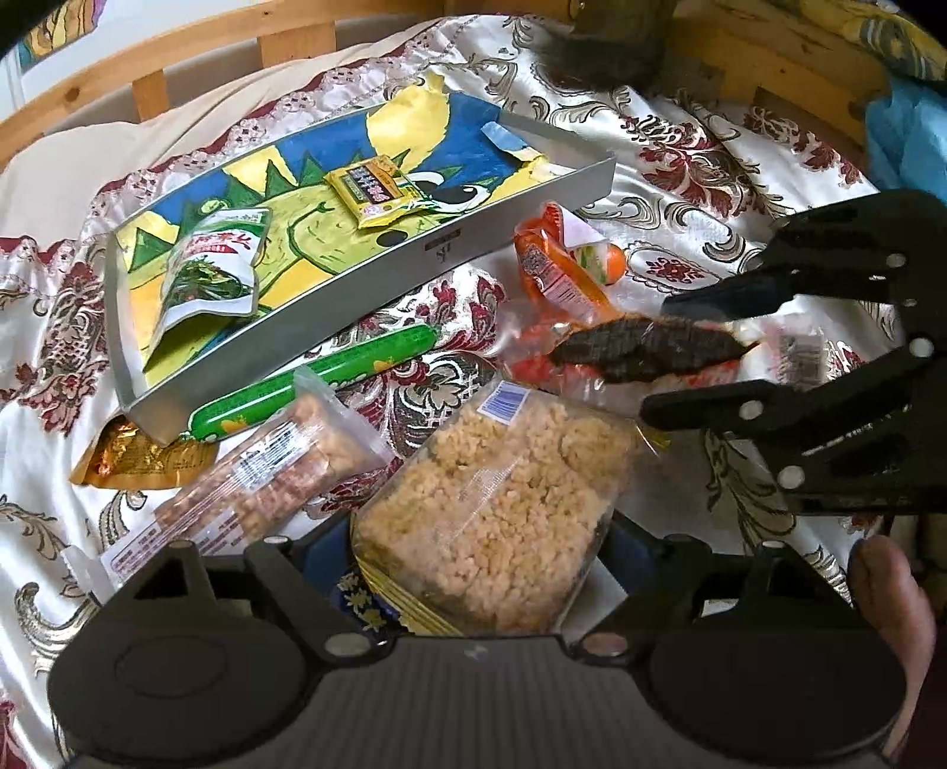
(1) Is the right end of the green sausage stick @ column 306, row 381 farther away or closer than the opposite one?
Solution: Farther away
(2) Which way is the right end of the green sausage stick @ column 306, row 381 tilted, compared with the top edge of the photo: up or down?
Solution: Up
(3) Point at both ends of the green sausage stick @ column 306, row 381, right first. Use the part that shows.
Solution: column 436, row 332 and column 179, row 436
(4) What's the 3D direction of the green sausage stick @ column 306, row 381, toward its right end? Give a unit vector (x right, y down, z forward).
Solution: (0.76, -0.34, 0.55)
